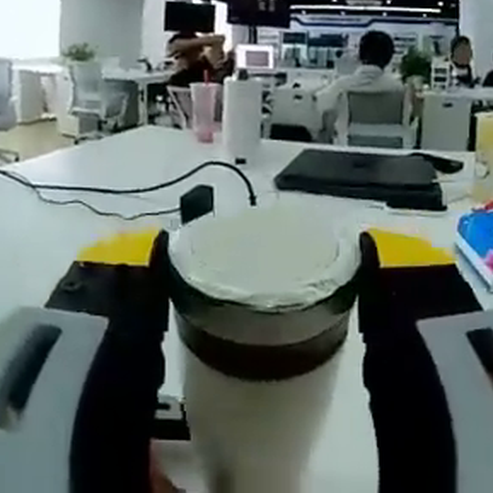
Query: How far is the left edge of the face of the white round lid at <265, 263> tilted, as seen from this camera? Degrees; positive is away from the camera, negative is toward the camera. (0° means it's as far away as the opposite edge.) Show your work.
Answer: Normal (right, down, forward): x=0.03, y=-0.61, z=-0.79
Result: -4
